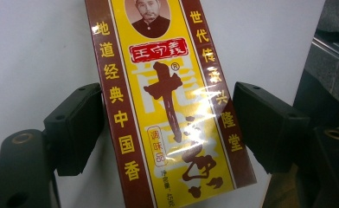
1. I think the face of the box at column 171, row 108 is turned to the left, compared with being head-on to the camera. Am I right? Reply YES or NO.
NO
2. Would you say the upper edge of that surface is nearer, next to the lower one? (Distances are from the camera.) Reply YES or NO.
NO
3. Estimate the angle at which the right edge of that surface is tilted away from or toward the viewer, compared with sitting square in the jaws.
away by 8 degrees
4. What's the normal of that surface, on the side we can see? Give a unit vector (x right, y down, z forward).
[0.21, -0.20, -0.96]
